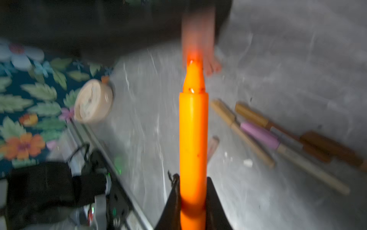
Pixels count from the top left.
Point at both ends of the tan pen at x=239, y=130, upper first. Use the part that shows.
x=212, y=100 and x=273, y=167
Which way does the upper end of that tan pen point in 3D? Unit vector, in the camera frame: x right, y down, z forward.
x=-0.54, y=-0.71, z=0.45
